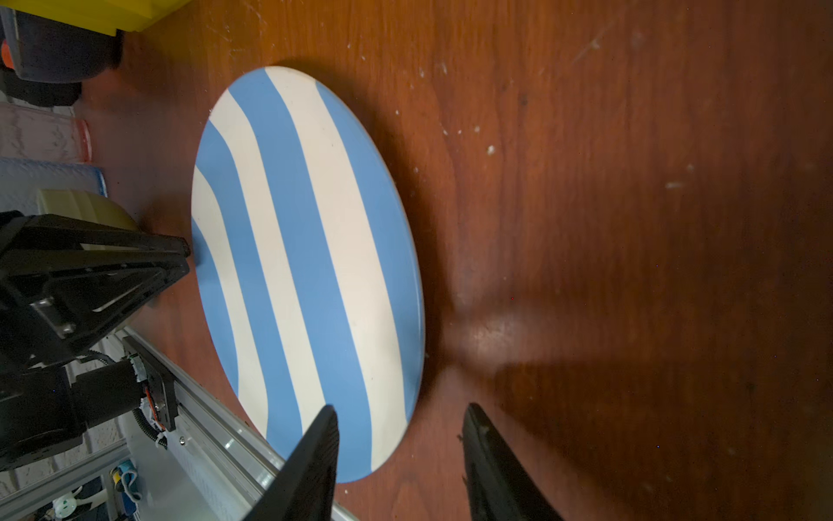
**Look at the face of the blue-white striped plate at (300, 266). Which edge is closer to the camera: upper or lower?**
the upper edge

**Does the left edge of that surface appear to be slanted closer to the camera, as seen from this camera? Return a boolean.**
false

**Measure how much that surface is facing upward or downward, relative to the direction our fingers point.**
15 degrees upward

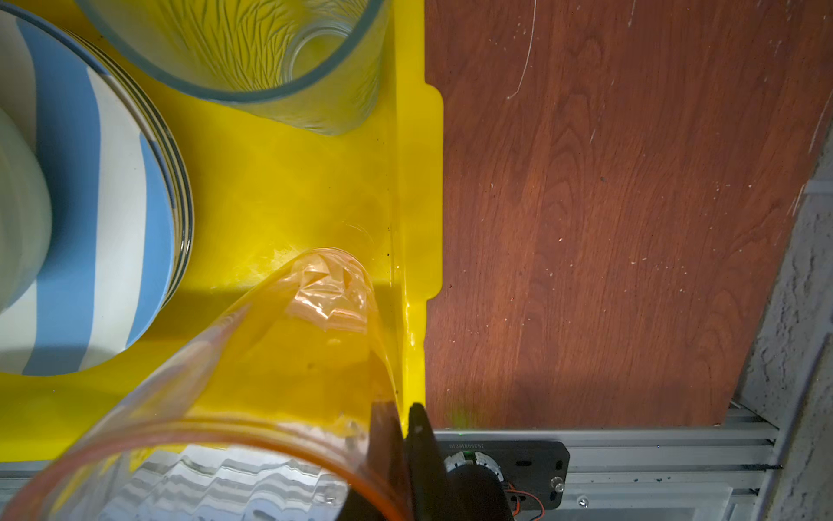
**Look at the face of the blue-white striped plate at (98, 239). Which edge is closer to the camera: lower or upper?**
the upper edge

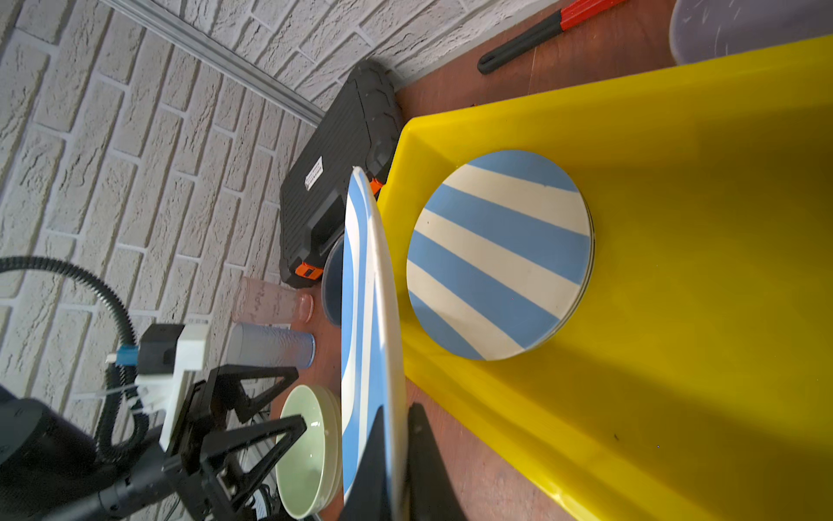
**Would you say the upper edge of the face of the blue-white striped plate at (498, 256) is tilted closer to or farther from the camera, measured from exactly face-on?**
farther from the camera

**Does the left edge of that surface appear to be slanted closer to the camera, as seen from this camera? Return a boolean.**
false

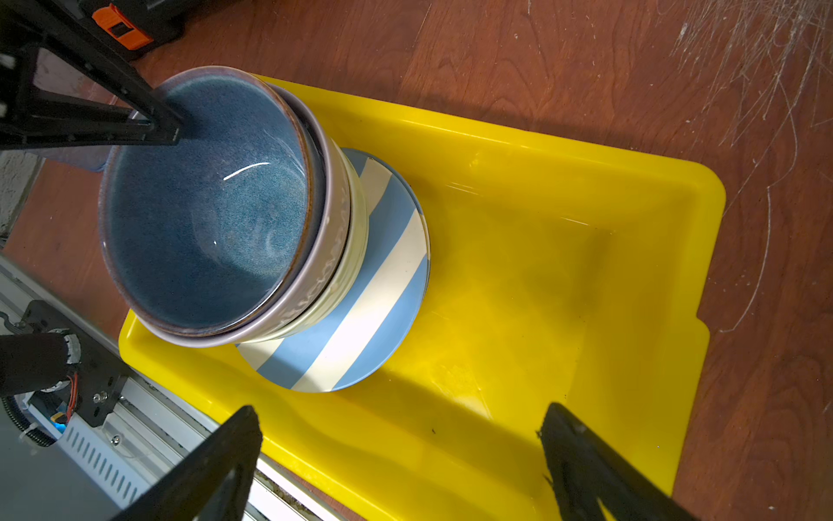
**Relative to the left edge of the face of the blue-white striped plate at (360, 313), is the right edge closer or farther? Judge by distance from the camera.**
closer

